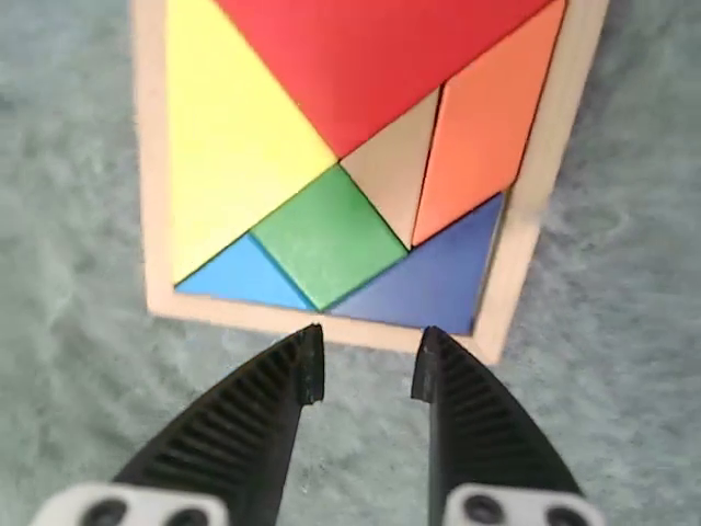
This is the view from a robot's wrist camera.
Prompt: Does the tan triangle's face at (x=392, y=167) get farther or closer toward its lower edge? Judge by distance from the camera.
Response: Farther

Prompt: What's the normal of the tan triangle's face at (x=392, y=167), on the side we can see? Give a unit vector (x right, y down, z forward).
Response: (-0.10, 0.40, -0.91)

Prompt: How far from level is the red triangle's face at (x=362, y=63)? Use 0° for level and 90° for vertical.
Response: 1 degree

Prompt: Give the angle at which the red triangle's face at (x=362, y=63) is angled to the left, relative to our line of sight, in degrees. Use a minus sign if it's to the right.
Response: 6

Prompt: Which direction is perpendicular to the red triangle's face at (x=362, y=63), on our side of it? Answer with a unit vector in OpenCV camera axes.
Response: (-0.12, 0.37, -0.92)

